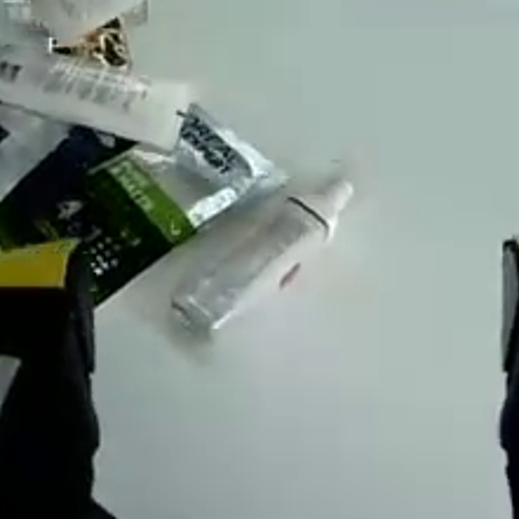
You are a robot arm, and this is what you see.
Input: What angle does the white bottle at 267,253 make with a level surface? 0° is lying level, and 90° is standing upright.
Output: 0 degrees
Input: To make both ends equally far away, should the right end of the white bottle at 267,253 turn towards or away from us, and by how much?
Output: turn it 25 degrees towards us
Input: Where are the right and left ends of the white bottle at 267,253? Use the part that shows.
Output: 348,181 and 183,321
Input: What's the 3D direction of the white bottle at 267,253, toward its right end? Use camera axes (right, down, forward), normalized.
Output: (0.69, -0.61, 0.38)
